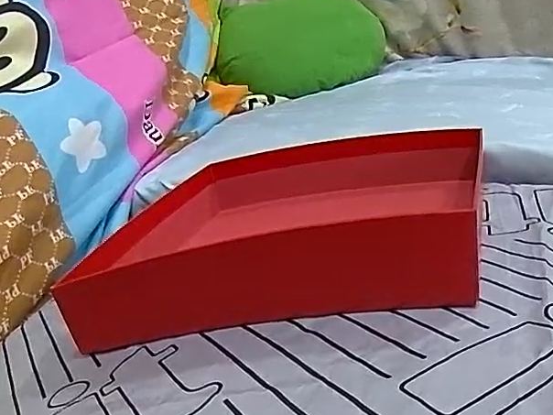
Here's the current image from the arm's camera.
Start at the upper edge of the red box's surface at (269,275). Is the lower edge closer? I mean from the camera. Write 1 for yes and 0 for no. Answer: 0
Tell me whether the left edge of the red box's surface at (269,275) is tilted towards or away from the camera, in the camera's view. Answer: away
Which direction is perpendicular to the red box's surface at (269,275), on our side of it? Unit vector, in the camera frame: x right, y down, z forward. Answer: x=-0.29, y=0.35, z=-0.89
